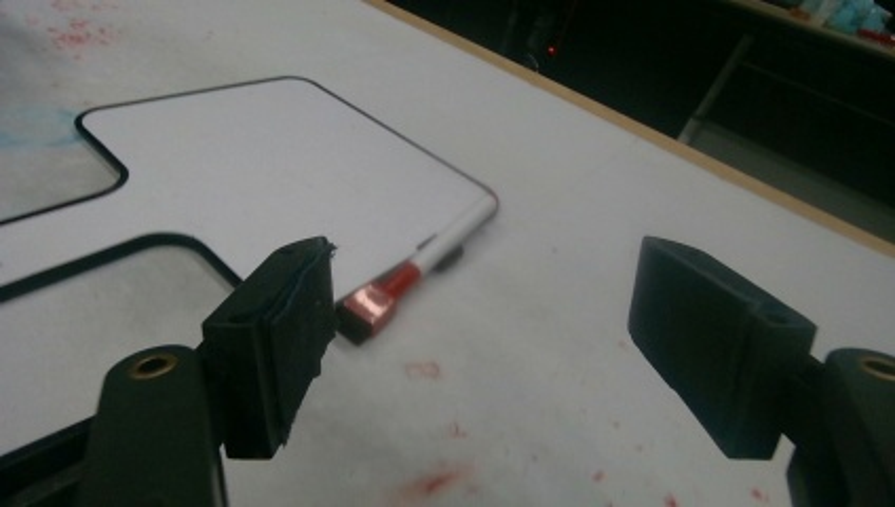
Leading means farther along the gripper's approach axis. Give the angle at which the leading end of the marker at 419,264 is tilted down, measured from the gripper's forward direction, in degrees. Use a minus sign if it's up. -13
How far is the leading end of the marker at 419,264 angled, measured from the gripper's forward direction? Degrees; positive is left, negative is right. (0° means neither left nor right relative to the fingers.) -30
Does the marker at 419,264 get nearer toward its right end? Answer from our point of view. No
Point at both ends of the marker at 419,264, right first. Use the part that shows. 495,198 and 340,332
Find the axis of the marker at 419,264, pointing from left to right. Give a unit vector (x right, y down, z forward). [0.49, -0.45, 0.75]
